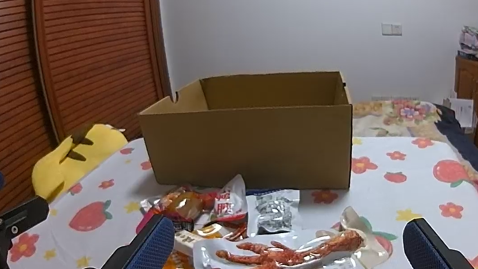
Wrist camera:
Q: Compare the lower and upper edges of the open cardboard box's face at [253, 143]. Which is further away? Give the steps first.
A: Normal (right, down, forward): x=-0.26, y=0.44, z=-0.86
Result: Lower
